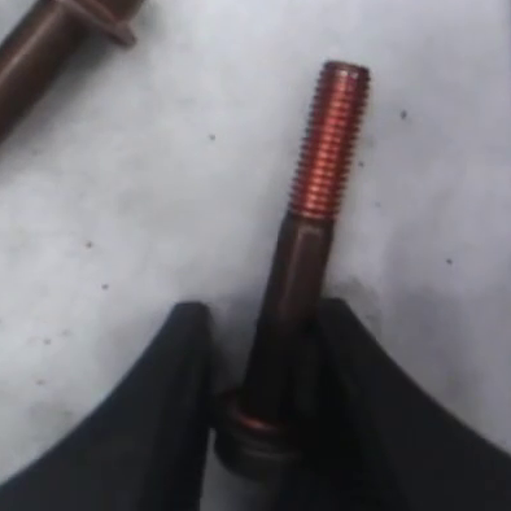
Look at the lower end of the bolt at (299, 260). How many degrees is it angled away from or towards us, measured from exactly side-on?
away by 12 degrees
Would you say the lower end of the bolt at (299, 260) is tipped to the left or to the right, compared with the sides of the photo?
left
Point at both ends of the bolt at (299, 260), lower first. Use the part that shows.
(246, 476) and (347, 63)
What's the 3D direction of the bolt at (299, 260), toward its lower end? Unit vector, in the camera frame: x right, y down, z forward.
x=-0.23, y=0.95, z=0.20
